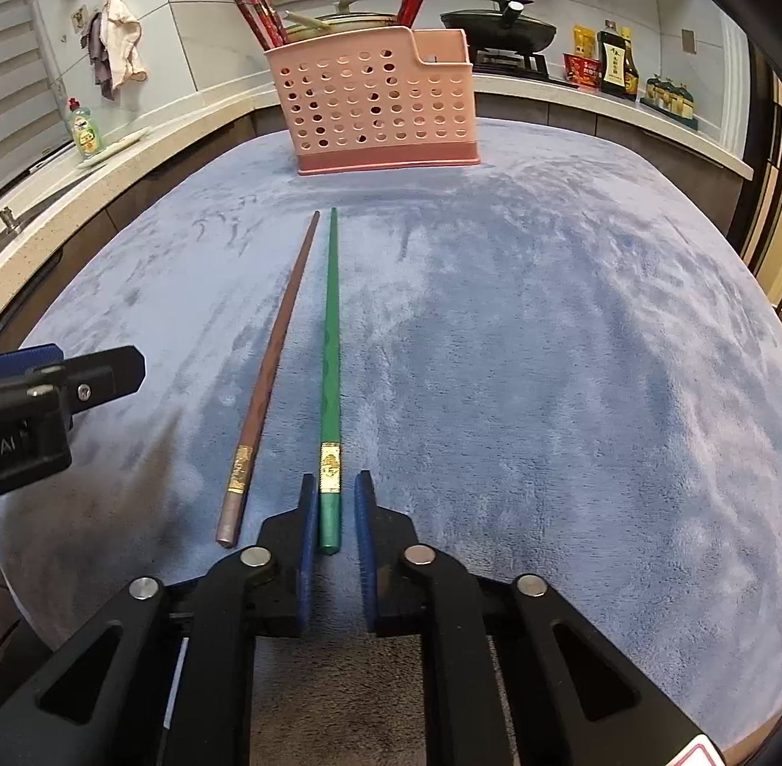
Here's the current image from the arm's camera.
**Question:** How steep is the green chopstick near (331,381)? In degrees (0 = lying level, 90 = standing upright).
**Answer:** 1°.

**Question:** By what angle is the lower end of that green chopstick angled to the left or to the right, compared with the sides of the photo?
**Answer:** Left by 1°.

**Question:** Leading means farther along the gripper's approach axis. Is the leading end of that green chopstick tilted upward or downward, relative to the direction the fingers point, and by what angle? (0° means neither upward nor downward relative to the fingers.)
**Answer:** Up by 38°.

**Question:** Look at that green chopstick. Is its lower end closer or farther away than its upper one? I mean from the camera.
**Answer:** Closer.

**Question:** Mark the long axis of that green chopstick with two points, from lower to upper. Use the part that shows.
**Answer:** (329,554) and (334,208)

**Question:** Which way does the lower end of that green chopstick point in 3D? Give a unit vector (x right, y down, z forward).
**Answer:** [0.09, 0.77, -0.63]

